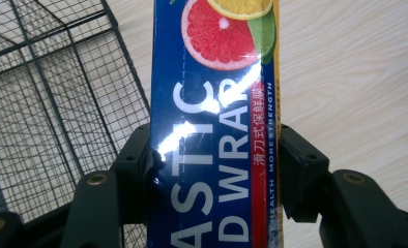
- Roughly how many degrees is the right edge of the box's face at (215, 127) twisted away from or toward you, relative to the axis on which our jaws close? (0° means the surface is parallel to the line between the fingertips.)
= 5 degrees toward me
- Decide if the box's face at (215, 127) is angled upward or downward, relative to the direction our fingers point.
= upward
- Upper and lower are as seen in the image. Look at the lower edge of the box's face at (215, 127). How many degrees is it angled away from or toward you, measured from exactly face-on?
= 6 degrees toward me
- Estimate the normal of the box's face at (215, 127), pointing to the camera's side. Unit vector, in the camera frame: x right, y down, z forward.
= x=-0.02, y=-0.12, z=-0.99
